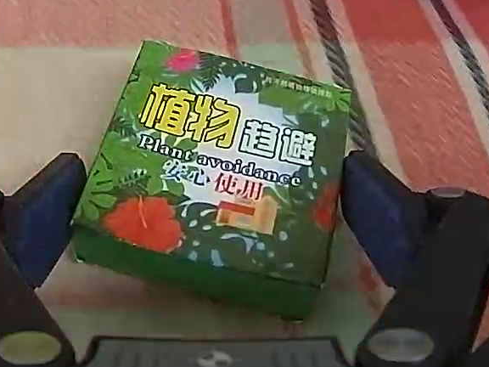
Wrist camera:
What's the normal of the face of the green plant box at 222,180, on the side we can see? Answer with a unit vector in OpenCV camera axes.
[0.12, -0.42, -0.90]

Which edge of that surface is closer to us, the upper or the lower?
lower

